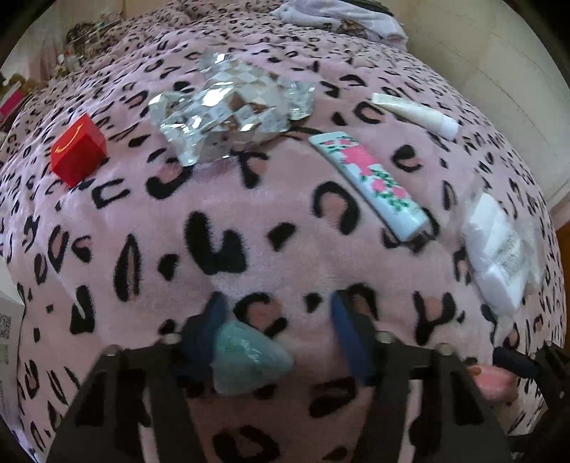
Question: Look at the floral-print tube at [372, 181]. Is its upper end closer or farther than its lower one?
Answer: Farther.

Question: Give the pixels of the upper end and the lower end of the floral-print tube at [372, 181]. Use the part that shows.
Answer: [319, 129] and [419, 239]

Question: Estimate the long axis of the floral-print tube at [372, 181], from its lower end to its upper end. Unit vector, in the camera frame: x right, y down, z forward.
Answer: (-0.46, -0.77, 0.44)

